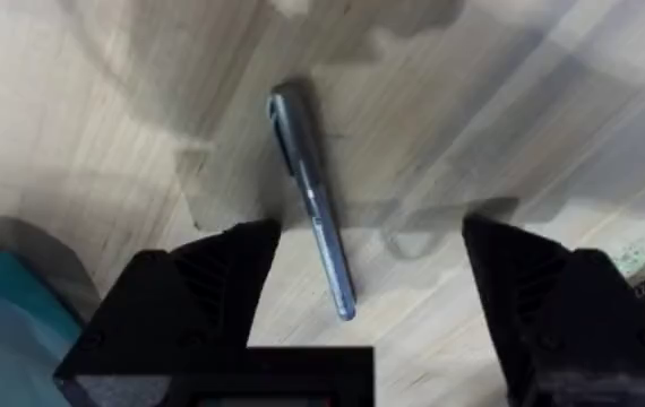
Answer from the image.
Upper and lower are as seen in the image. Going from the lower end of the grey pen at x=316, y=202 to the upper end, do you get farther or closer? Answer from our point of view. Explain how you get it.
Ends: upper x=280, y=84; lower x=351, y=319
Axis, lower to upper (right, down, forward): [-0.23, -0.79, -0.57]
Result: Closer.
